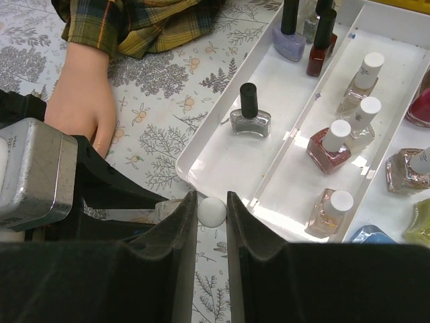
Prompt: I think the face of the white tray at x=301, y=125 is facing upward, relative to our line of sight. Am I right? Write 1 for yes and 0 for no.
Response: 1

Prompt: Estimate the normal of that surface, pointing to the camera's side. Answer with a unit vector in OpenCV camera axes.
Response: (-0.18, -0.34, -0.92)

